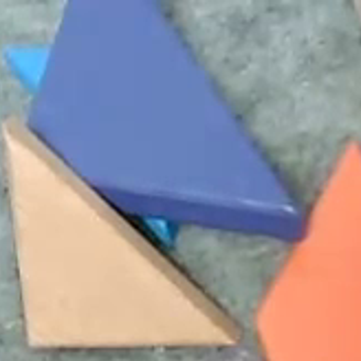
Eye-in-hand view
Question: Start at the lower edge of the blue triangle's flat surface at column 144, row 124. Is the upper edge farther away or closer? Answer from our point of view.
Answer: farther away

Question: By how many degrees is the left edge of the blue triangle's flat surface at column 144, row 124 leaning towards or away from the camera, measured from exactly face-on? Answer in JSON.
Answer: {"direction": "away", "degrees": 3}

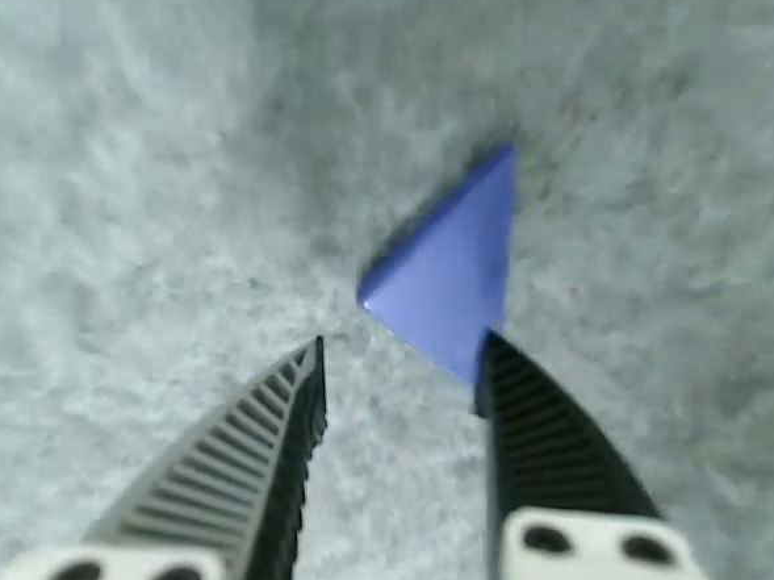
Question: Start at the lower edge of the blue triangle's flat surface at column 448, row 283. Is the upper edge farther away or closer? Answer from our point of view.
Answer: closer

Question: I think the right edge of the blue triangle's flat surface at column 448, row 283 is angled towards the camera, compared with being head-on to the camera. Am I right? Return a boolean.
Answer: false

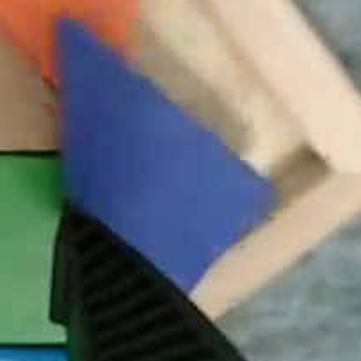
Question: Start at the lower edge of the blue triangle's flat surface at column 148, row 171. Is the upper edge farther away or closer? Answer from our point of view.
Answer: closer

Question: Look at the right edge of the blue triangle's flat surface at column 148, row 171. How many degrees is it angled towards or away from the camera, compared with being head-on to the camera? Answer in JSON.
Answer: {"direction": "away", "degrees": 11}

